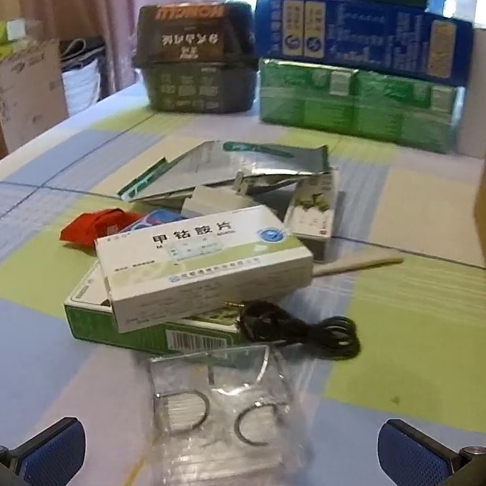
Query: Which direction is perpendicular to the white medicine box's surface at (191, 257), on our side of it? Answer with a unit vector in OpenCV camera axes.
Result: [-0.02, -0.84, -0.54]
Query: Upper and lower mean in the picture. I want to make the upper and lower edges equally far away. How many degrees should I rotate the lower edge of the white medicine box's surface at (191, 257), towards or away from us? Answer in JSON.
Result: {"turn": "away", "degrees": 55}
